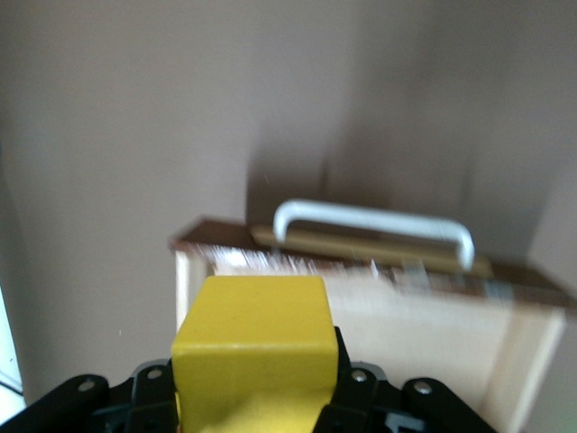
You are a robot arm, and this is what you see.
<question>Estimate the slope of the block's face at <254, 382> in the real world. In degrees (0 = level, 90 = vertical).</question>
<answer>10 degrees</answer>
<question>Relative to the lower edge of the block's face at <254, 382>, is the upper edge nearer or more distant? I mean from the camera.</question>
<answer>nearer</answer>
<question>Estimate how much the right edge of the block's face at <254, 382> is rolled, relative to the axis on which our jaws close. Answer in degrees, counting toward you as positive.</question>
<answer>-1</answer>
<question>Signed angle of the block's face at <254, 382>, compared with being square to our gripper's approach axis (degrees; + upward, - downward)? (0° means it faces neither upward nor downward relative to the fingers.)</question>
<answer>-8</answer>
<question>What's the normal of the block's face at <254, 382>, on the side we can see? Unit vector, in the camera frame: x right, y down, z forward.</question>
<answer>[0.02, 0.25, -0.97]</answer>
